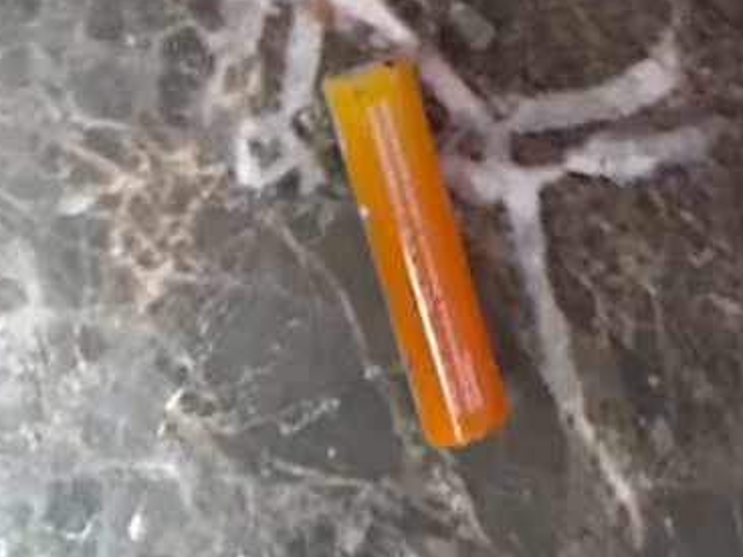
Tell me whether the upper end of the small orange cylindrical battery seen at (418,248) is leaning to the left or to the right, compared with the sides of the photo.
To the left.
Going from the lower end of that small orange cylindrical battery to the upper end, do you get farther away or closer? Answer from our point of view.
Closer.
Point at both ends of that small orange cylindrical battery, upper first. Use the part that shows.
(367,65) and (471,442)
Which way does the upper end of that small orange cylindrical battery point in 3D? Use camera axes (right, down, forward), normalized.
(-0.28, -0.90, -0.33)
